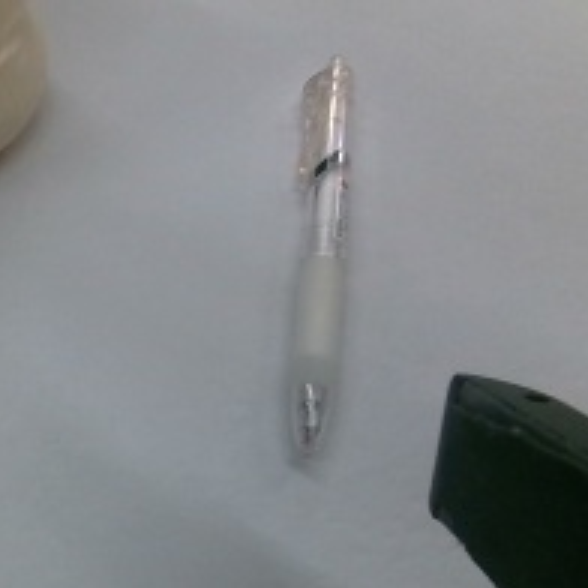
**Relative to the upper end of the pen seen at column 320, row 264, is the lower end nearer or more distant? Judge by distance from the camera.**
Nearer

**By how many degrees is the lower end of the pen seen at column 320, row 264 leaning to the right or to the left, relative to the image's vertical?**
2 degrees to the left

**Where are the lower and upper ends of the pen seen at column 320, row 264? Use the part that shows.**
column 312, row 455 and column 327, row 59

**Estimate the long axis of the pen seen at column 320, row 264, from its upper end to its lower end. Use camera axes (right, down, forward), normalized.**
x=-0.04, y=0.78, z=-0.63

